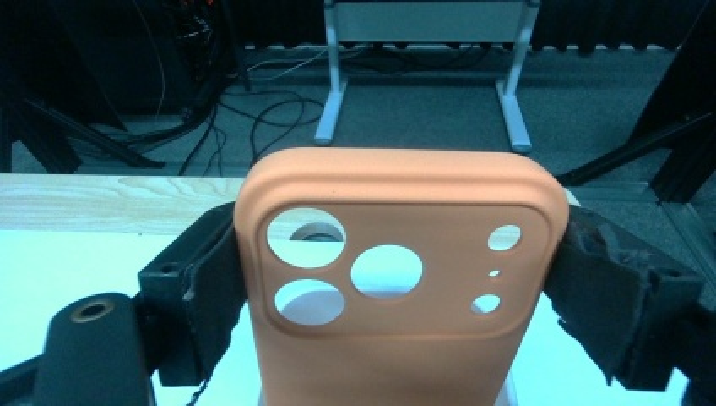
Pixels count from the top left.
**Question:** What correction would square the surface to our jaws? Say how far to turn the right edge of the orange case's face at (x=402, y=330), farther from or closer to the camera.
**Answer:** turn it 1° closer to the camera

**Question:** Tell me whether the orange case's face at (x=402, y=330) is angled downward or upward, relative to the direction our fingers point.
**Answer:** down

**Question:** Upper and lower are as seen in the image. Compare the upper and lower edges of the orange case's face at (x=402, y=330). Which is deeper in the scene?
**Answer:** lower

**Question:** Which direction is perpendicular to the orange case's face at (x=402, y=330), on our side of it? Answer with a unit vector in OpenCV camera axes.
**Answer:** (0.02, 0.45, -0.89)

